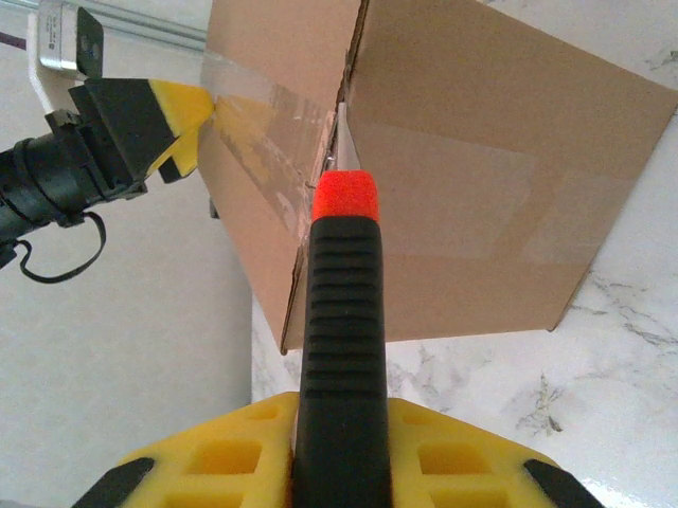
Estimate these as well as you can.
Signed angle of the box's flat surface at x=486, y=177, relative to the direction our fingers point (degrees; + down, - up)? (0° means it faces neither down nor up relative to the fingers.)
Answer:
7
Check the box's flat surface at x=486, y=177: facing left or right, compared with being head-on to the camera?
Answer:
Right
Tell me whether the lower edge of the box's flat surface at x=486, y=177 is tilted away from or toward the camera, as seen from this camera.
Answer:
Away from the camera
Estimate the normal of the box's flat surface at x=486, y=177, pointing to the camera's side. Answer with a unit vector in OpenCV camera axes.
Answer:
x=0.42, y=0.47, z=-0.78
